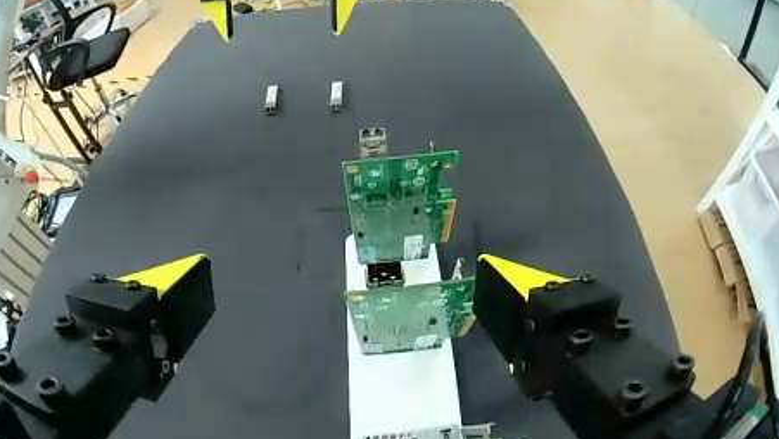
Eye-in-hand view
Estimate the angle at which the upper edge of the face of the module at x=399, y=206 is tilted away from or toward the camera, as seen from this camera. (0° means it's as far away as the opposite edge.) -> Toward the camera by 53°.
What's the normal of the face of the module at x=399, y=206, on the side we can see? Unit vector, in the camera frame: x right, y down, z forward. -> [0.09, 0.82, -0.57]
